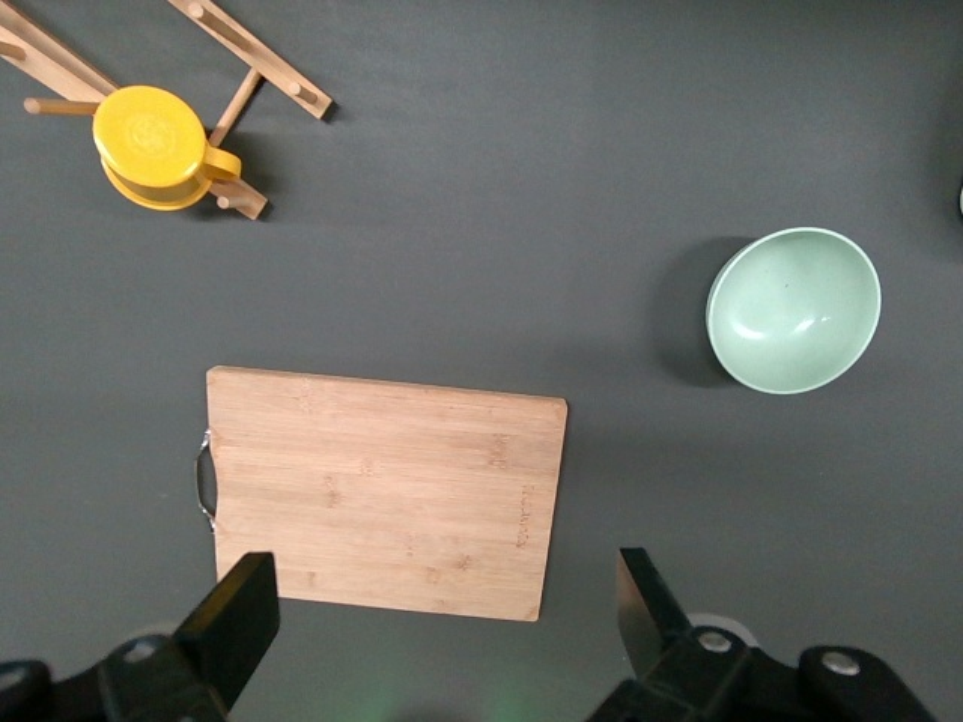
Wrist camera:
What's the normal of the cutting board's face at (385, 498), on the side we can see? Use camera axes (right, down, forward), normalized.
x=-0.04, y=0.27, z=-0.96

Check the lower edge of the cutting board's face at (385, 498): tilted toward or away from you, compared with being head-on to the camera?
away

